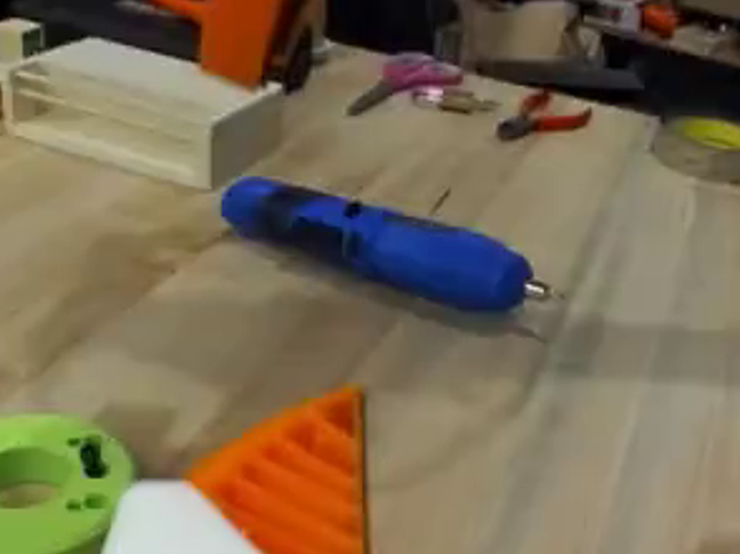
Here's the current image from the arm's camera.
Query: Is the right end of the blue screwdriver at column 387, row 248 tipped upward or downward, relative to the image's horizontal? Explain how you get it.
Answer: Ends: right column 550, row 300; left column 224, row 195
Result: Downward.
